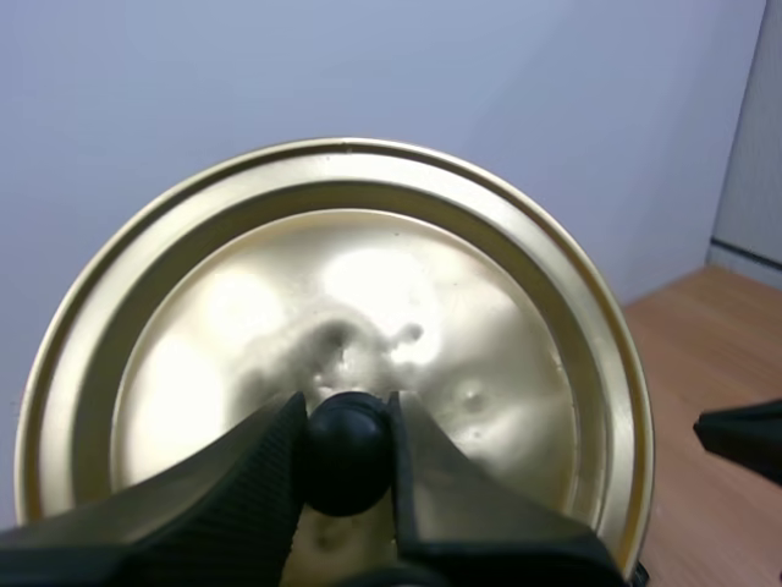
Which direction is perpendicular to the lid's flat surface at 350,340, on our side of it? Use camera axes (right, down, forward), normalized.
x=0.07, y=-0.16, z=-0.98
